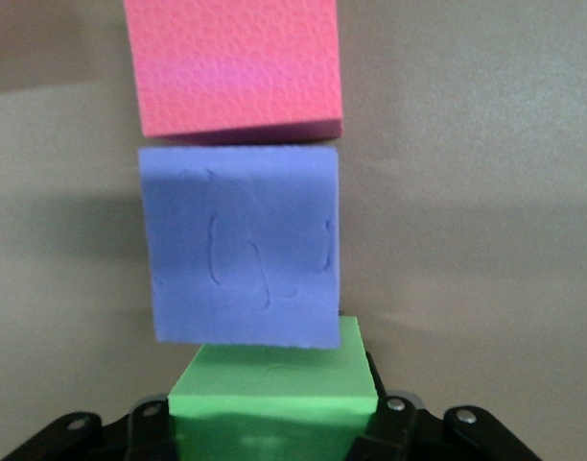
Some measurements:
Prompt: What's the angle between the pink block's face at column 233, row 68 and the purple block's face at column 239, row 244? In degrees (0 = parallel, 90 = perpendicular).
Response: 2°

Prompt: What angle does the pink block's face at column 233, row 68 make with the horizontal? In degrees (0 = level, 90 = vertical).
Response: 0°

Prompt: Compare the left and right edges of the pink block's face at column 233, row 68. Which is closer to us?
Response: right

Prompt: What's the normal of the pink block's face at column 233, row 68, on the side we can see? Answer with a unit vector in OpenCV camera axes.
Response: (-0.13, 0.18, -0.97)

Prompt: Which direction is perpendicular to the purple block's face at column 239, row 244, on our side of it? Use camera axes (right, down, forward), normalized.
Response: (-0.14, 0.15, -0.98)

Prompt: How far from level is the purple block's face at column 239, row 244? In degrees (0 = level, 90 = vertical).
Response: 2°

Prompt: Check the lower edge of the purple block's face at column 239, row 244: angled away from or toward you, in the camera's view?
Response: away

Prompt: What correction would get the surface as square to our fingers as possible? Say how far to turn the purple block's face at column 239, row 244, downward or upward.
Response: turn it up by 2°

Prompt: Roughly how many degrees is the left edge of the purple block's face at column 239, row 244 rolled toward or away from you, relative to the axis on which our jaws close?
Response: away by 6°

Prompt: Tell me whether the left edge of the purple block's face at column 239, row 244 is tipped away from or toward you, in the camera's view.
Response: away

